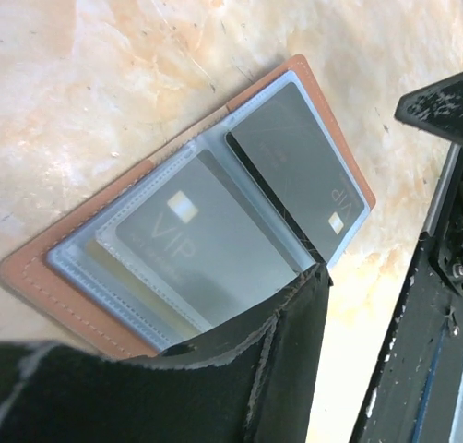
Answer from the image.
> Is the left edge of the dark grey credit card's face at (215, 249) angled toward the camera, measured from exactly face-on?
Yep
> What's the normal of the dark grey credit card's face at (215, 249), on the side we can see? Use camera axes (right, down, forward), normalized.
[0.54, -0.05, -0.84]
